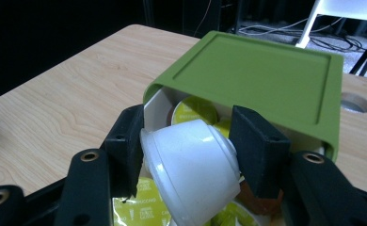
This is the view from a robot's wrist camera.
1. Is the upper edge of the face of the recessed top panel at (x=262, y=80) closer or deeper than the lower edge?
deeper
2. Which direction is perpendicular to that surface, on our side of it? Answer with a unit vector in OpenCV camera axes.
x=0.00, y=-0.74, z=-0.68
